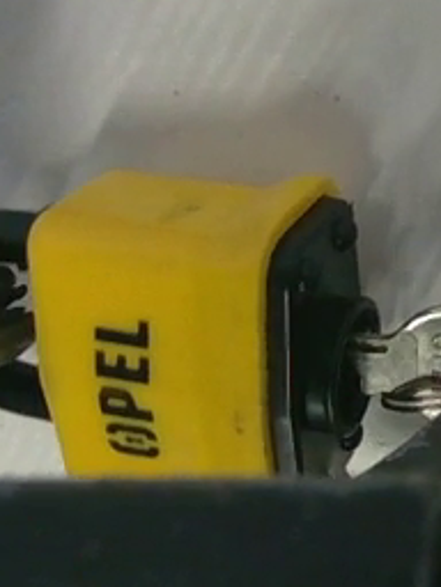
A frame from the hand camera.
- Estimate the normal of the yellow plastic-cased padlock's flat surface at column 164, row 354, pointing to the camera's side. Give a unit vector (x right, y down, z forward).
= x=-0.44, y=0.42, z=-0.80
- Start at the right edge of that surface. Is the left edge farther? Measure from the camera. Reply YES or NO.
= YES
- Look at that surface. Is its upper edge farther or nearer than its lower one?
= nearer
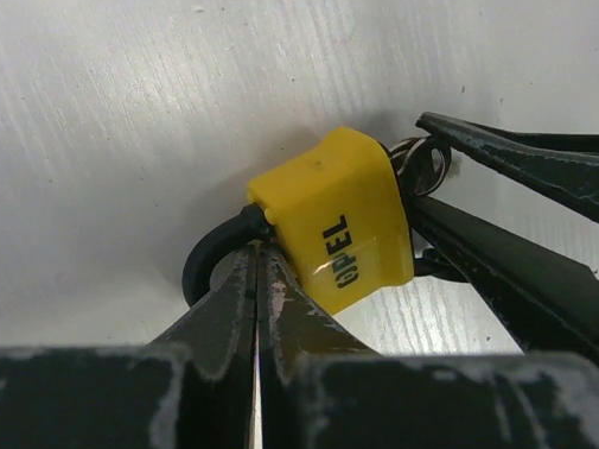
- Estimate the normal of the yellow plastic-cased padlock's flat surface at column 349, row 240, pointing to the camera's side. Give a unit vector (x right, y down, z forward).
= x=0.36, y=0.38, z=-0.85
